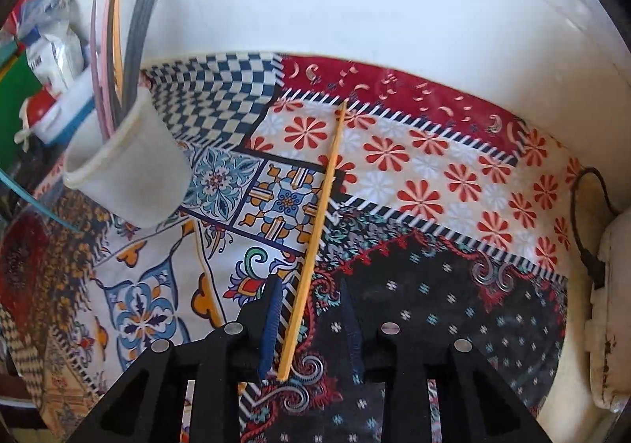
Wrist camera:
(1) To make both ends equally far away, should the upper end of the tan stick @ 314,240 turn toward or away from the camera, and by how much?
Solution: turn it toward the camera by 25 degrees
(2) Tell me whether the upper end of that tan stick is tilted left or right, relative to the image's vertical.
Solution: right
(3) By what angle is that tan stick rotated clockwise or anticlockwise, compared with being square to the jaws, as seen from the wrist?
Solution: clockwise by 16 degrees
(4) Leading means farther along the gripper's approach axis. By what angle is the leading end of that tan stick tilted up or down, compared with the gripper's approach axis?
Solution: up by 54 degrees
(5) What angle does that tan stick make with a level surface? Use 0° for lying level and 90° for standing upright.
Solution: 1 degree
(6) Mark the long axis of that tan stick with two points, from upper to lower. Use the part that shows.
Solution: 345,99 and 281,380
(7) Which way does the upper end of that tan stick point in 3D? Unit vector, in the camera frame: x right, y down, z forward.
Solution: (0.21, -0.91, 0.37)
